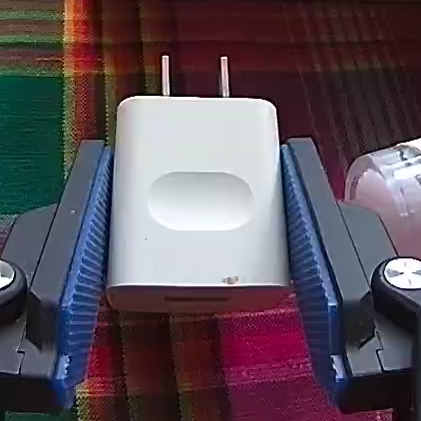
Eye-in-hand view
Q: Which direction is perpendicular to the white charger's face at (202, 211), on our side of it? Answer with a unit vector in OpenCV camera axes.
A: [0.11, -0.34, -0.93]
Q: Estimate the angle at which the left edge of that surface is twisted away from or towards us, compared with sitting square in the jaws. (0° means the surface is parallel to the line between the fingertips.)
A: 4 degrees towards us
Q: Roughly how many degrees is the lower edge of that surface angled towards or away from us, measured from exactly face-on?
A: 20 degrees towards us
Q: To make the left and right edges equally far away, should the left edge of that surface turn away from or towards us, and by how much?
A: turn it 6 degrees away from us
